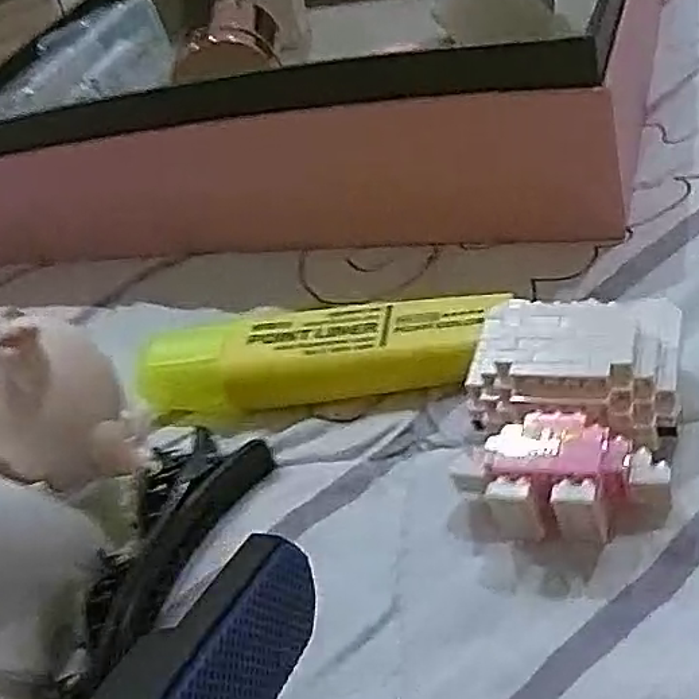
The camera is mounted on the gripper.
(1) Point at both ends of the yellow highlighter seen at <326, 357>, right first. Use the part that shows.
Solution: <515, 333> and <138, 381>
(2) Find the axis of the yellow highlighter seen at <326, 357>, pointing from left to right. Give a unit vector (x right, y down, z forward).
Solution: x=0.93, y=-0.12, z=-0.34
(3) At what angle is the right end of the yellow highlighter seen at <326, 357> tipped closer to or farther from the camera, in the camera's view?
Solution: 23 deg closer to the camera
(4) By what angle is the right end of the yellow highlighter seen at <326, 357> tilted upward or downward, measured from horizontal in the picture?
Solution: 7 deg upward
